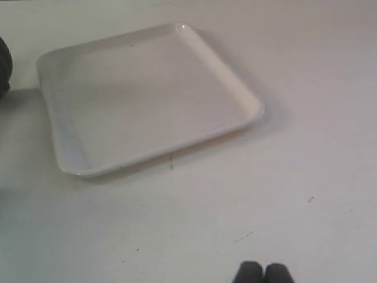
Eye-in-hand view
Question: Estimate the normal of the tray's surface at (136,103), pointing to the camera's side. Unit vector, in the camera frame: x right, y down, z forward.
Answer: (-0.17, -0.78, -0.61)

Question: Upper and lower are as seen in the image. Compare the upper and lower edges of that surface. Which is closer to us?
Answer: The lower edge

